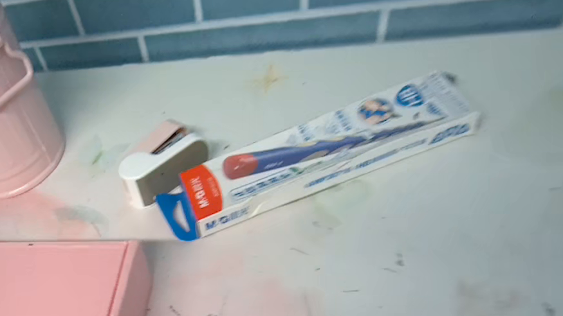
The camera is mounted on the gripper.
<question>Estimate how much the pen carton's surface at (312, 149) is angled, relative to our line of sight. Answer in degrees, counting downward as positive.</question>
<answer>-47</answer>
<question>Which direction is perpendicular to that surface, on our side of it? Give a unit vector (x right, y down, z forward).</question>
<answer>(-0.01, -0.73, -0.69)</answer>
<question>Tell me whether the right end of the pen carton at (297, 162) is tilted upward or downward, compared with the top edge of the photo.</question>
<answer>up</answer>
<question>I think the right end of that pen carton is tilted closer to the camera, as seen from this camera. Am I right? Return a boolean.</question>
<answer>false</answer>
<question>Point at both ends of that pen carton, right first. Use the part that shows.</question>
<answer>(476, 91) and (161, 216)</answer>
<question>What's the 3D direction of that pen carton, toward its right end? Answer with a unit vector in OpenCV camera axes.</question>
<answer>(0.91, -0.29, 0.29)</answer>
